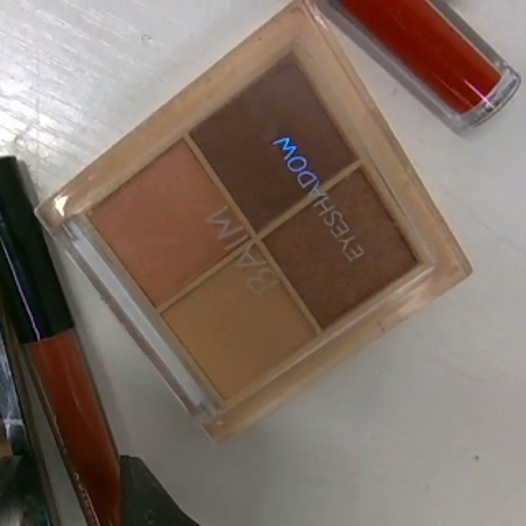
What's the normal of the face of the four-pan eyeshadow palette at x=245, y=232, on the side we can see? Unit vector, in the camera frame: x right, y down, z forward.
x=0.22, y=0.09, z=-0.97
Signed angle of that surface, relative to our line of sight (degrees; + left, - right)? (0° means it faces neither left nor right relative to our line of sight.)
-11
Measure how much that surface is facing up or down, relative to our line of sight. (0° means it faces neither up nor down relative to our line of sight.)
3° down
